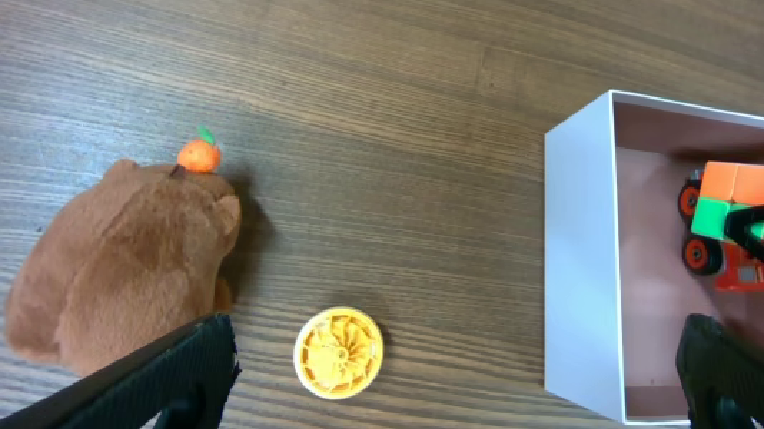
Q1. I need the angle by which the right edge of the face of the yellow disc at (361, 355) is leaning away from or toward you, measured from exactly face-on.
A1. 9 degrees away from me

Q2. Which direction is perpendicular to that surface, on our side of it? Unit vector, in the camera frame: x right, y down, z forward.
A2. (0.19, -0.22, -0.96)

